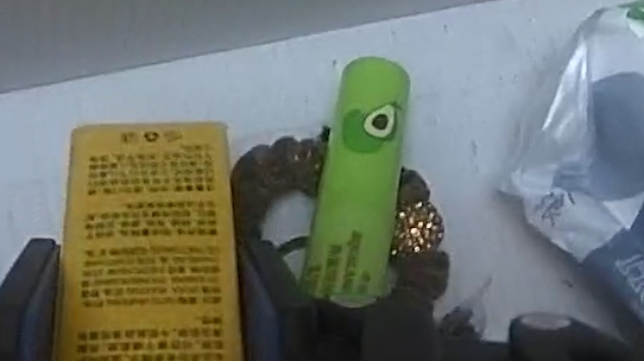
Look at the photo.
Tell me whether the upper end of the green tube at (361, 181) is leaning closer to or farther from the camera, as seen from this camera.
Farther

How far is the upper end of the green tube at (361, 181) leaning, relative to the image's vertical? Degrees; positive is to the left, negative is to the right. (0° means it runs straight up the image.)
-8

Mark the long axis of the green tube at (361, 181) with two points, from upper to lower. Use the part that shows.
(376, 57) and (342, 303)

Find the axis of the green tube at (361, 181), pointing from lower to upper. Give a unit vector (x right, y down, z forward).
x=0.14, y=-0.83, z=0.53

